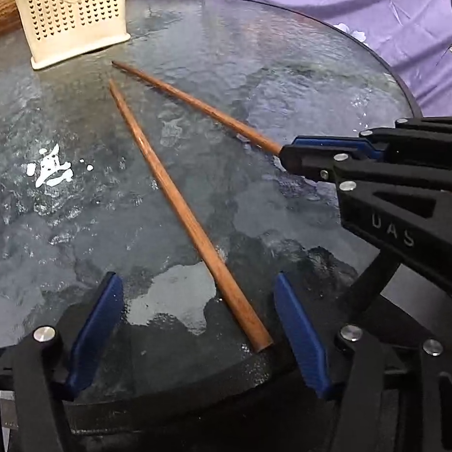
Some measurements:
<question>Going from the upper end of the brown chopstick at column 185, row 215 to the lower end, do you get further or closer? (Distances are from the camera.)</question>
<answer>Closer.</answer>
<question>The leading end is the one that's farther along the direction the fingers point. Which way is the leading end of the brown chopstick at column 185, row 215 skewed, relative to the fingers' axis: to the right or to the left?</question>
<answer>Left.</answer>
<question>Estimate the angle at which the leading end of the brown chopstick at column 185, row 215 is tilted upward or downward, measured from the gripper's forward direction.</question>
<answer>34° up.</answer>
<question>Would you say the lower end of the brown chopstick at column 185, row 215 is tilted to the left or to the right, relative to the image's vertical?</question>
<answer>Right.</answer>
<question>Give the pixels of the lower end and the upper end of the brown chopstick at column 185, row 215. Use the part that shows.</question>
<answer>column 266, row 347 and column 108, row 81</answer>
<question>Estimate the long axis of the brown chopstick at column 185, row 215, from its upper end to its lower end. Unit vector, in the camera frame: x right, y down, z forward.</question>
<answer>(0.50, 0.73, -0.47)</answer>
